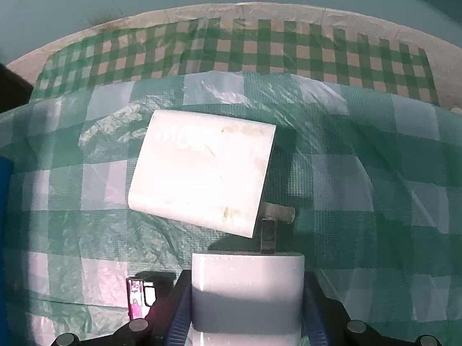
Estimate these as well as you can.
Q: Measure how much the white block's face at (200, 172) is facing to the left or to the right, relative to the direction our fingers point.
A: left by 4 deg
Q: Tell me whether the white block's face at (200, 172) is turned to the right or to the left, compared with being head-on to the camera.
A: left
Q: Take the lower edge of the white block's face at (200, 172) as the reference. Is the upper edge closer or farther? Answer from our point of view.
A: farther
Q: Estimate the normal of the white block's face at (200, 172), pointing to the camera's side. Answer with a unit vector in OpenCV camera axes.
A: (-0.12, -0.22, -0.97)
